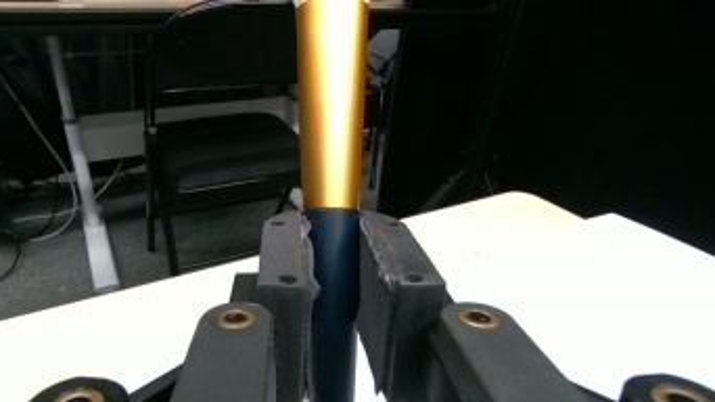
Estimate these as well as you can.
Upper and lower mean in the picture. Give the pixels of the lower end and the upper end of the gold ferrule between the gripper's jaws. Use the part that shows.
[329, 208] and [334, 0]

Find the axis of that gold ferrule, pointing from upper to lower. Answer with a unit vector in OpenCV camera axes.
(-0.03, 1.00, 0.00)

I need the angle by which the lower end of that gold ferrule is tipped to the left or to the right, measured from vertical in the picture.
1° left

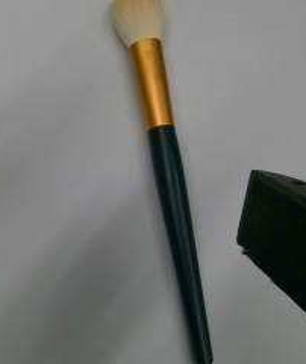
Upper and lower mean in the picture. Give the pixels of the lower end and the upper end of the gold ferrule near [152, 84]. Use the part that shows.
[161, 126] and [144, 40]

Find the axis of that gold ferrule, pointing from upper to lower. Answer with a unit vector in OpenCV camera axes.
(0.17, 0.97, -0.20)

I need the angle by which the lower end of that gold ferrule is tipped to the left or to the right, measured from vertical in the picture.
11° right

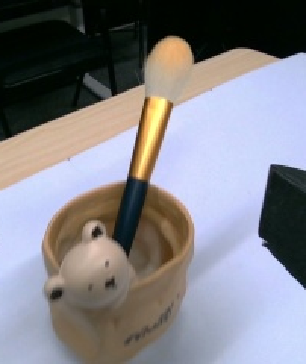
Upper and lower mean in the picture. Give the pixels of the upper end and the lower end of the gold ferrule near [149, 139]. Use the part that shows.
[160, 97] and [139, 179]

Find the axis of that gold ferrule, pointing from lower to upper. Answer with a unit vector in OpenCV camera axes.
(0.24, -0.97, 0.04)

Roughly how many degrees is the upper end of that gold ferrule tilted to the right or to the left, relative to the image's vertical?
14° right

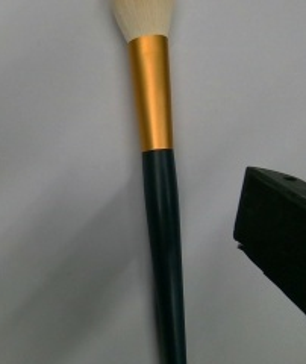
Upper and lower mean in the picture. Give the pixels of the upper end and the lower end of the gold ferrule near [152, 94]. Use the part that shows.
[146, 36] and [157, 149]

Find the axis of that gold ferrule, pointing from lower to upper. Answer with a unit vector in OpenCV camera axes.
(-0.09, -1.00, 0.03)

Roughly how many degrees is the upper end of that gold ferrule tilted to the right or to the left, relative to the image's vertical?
6° left

